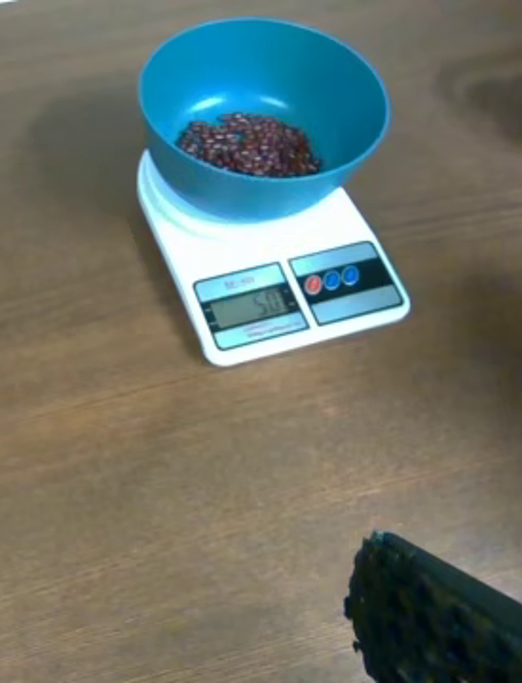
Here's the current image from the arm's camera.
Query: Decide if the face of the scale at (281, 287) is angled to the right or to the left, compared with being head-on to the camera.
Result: Right.
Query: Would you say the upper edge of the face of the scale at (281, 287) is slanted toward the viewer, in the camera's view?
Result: Nope.
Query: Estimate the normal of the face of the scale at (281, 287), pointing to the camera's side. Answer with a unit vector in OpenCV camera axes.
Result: x=0.27, y=-0.42, z=-0.87
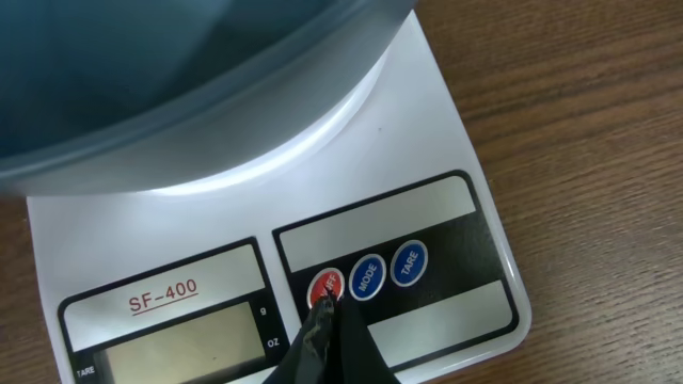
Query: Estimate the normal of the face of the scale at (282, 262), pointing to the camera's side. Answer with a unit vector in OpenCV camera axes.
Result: x=-0.01, y=-0.12, z=-0.99
